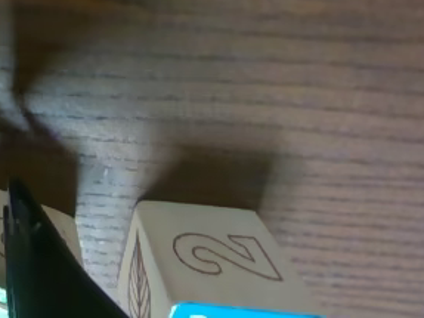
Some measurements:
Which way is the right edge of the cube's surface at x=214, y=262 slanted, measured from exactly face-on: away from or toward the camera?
away from the camera
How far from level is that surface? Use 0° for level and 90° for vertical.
88 deg
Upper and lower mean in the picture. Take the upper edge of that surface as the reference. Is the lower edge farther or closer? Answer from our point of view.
closer
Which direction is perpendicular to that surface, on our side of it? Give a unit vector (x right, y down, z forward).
(0.25, -0.82, -0.51)
